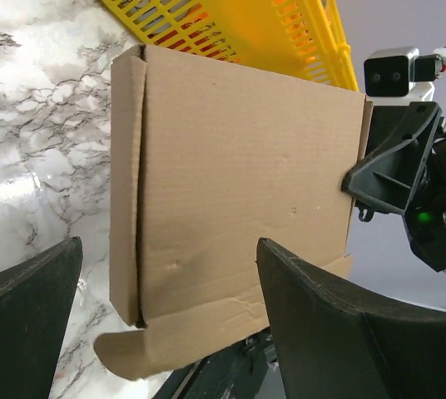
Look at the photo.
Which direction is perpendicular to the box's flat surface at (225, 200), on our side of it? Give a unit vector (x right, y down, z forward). [0.67, 0.15, -0.72]
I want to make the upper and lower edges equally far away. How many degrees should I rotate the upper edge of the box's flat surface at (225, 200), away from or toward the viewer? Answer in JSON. {"turn": "away", "degrees": 12}
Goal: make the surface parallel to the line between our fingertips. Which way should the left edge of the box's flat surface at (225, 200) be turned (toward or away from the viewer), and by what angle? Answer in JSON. {"turn": "away", "degrees": 35}
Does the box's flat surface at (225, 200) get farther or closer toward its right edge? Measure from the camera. Farther.
